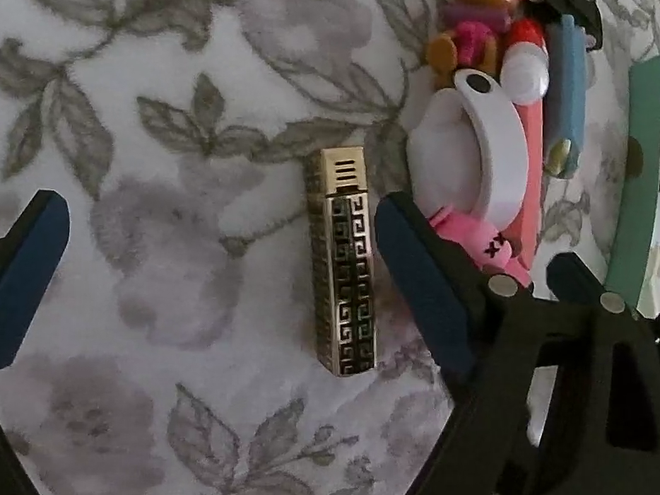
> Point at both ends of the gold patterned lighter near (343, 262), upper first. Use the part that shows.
(332, 147) and (348, 376)
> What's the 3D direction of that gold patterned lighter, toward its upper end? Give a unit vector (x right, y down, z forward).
[-0.10, -0.99, -0.14]
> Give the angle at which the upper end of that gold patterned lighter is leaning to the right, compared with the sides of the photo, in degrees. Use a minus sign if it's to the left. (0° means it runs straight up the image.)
-4
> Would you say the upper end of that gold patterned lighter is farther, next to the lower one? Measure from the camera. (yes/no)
no
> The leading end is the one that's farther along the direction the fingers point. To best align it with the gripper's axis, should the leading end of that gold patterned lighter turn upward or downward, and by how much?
turn it downward by 59°
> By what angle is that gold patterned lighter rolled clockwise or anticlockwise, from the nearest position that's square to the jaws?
anticlockwise by 5°
